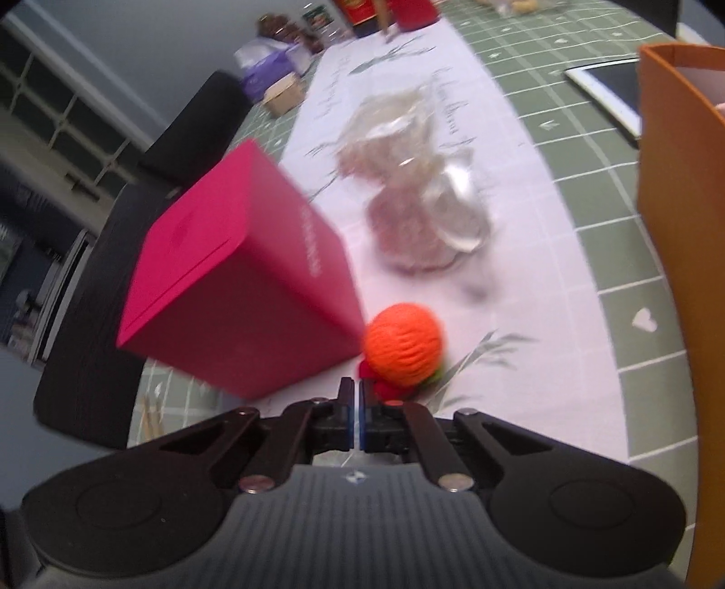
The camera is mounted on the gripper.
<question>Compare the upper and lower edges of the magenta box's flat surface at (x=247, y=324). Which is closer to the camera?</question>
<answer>the upper edge</answer>
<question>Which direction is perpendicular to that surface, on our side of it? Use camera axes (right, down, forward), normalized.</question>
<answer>(0.22, 0.74, -0.64)</answer>
